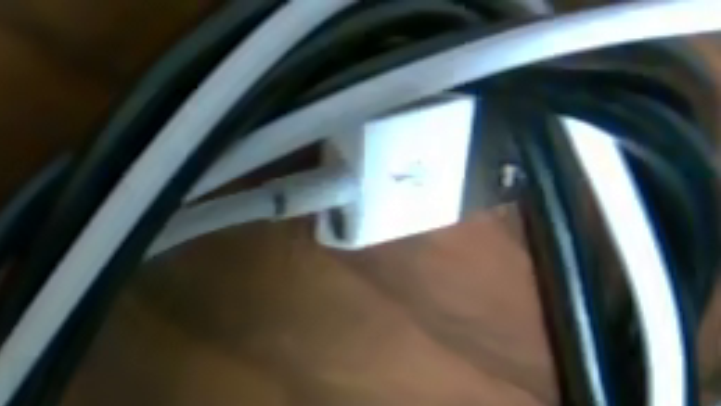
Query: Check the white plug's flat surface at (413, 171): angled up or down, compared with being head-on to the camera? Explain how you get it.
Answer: Normal (right, down, forward): x=0.67, y=0.28, z=-0.69
Result: down
